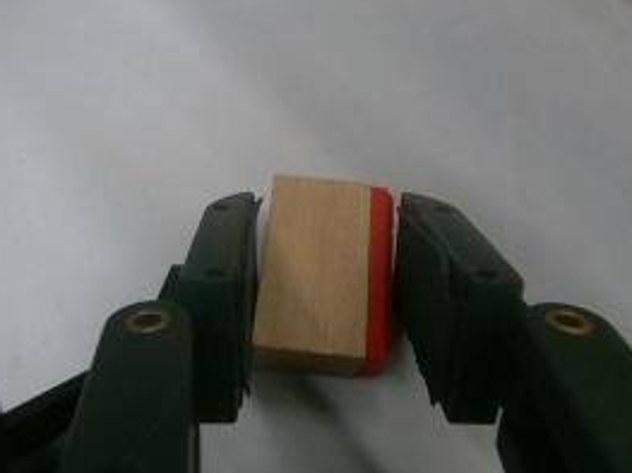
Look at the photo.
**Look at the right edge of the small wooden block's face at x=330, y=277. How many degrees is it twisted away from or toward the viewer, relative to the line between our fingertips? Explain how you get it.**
Normal (right, down, forward): x=0.05, y=-0.46, z=-0.88
Line between the fingertips: x=1.00, y=0.00, z=0.07
Result: 0°

